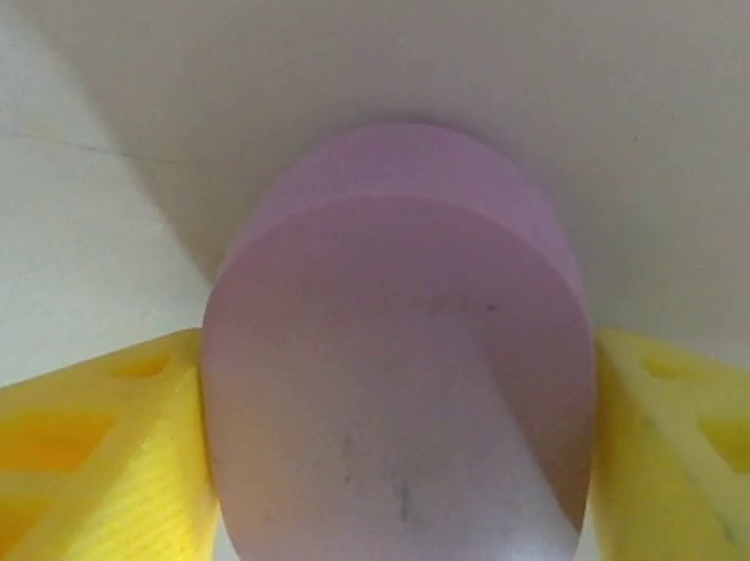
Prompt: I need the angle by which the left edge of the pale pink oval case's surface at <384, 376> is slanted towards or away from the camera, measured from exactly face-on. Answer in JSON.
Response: {"direction": "away", "degrees": 2}

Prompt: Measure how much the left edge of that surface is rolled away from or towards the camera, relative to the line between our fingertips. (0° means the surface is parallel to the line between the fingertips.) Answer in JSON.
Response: {"direction": "none", "degrees": 0}

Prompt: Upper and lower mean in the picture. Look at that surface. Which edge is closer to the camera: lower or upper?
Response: Upper.

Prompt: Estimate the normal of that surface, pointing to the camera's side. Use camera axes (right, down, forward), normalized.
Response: [-0.04, 0.47, -0.88]

